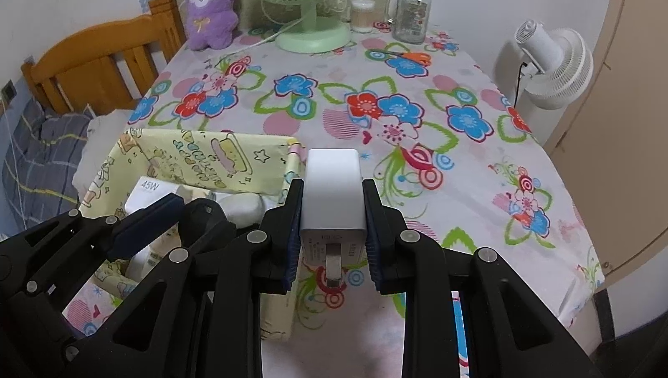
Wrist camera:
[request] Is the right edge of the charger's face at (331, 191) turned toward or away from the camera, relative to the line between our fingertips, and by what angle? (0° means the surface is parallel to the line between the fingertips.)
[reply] 2° toward
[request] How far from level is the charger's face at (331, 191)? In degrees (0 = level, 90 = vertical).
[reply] 6°
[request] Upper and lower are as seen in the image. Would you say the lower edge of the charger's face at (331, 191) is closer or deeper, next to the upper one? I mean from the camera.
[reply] Closer
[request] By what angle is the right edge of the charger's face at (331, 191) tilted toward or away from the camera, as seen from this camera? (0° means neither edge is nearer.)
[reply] 3° toward
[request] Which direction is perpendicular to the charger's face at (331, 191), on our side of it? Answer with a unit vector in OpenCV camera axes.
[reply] (-0.03, -0.61, -0.79)
